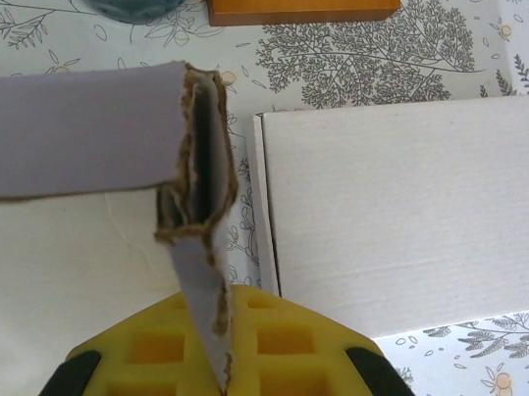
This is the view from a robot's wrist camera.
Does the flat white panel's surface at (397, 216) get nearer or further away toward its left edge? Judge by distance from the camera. nearer
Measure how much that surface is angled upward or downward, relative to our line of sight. down by 4°
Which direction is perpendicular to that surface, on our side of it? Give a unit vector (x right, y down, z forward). x=0.27, y=0.03, z=-0.96
